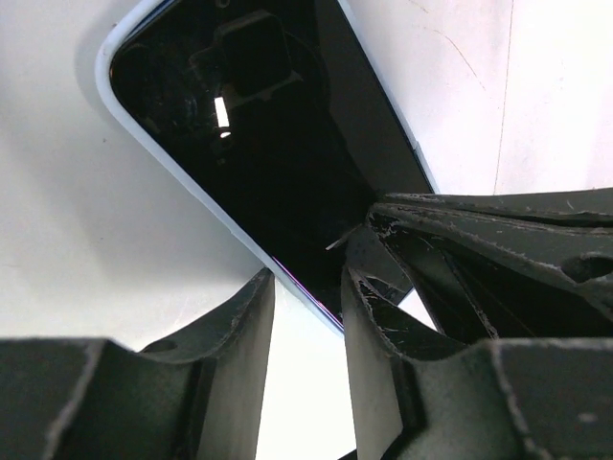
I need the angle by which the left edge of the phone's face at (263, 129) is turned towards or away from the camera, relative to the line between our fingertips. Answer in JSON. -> {"direction": "towards", "degrees": 27}
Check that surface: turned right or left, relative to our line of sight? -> Right.
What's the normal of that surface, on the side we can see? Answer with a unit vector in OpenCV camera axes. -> x=0.44, y=0.34, z=-0.83
